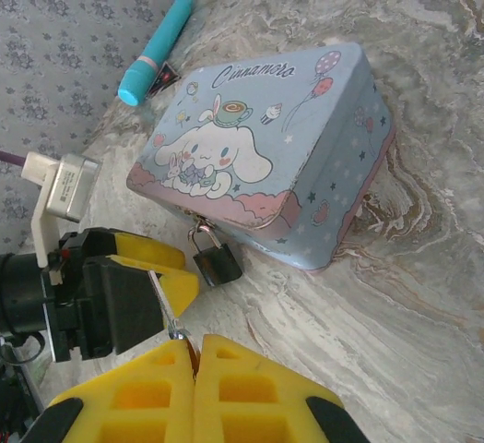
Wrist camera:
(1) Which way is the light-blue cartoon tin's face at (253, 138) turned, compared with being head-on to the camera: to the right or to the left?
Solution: Left.
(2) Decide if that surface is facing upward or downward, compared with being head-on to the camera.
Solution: Up.
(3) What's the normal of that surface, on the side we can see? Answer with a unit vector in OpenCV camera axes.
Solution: x=-0.56, y=-0.44, z=-0.70
